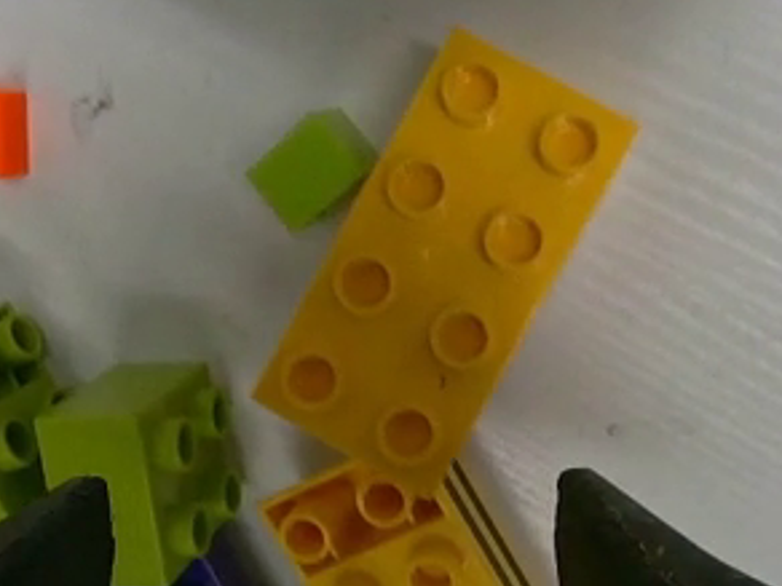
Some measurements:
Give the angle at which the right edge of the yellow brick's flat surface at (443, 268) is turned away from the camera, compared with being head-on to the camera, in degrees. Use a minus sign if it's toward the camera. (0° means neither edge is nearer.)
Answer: -1
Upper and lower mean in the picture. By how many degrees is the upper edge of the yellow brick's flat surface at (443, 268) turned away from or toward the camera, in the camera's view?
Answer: 4 degrees away.
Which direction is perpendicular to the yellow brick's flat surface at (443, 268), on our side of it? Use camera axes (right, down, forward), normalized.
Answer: [-0.07, -0.06, -1.00]
